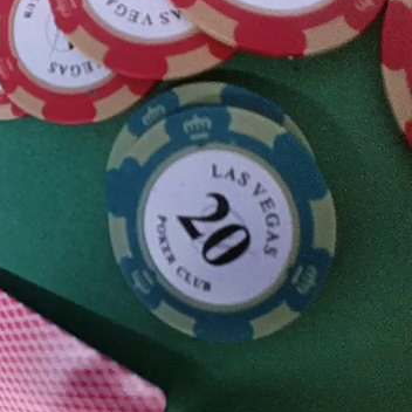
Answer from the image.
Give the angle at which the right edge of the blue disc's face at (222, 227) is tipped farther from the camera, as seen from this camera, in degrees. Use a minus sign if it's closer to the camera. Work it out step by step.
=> Normal (right, down, forward): (-0.26, 0.15, -0.95)
Result: -13
